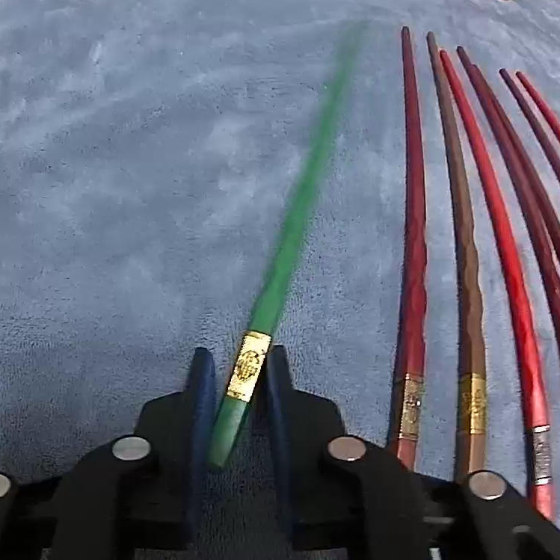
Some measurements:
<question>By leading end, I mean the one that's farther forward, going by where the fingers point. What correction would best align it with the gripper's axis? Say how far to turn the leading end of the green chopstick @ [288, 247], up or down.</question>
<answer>Turn it down by 41 degrees</answer>
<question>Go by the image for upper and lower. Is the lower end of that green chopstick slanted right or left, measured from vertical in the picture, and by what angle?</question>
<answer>Left by 18 degrees</answer>
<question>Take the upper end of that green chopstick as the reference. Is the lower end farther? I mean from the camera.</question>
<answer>No</answer>
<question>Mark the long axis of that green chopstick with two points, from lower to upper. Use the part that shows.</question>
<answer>[211, 468] and [357, 23]</answer>
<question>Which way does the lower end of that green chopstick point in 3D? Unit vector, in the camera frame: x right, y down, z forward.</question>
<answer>[-0.27, 0.83, -0.48]</answer>
